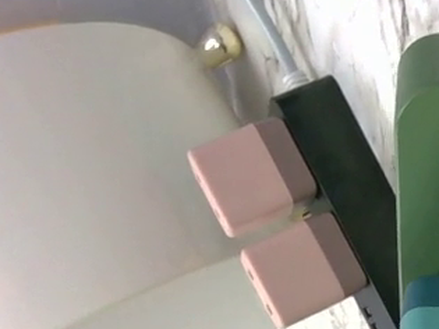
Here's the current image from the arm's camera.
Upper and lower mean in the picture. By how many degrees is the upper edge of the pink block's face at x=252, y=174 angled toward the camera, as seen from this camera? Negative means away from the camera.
-19
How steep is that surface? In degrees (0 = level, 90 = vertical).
90°.
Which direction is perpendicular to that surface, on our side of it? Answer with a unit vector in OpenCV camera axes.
x=0.00, y=-0.33, z=-0.94
